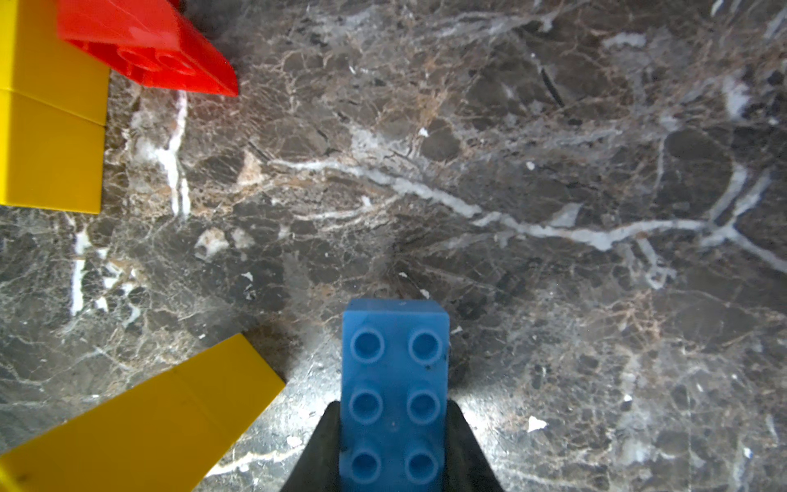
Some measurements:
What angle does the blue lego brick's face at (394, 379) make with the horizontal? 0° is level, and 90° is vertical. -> 5°
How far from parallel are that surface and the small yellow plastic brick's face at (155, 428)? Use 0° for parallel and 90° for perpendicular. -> 85°
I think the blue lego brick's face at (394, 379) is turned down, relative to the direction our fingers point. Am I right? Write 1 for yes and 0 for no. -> 0
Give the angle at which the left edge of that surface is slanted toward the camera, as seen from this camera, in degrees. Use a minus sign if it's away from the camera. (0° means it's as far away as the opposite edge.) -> 2
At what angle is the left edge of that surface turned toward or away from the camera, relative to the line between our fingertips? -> toward by 1°
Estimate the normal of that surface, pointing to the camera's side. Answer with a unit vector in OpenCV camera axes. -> (0.02, -0.02, -1.00)
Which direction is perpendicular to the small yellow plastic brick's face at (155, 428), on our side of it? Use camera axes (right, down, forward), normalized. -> (0.71, -0.70, -0.06)
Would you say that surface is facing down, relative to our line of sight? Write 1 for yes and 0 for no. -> 0
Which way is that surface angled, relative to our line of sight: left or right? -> right
